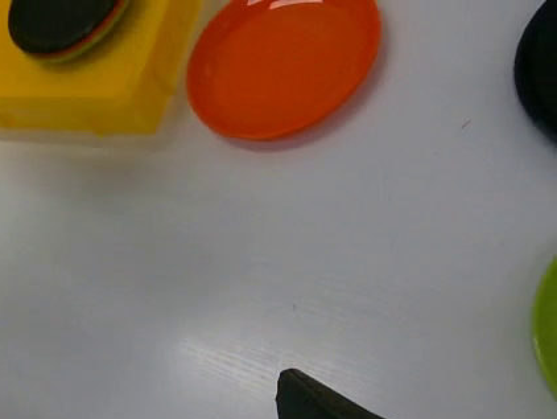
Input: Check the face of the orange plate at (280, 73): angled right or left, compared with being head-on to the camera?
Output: Left.
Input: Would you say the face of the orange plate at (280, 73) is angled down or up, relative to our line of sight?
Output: Up.
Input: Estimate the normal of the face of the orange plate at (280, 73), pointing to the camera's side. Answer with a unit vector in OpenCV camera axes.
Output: [-0.24, -0.44, -0.87]
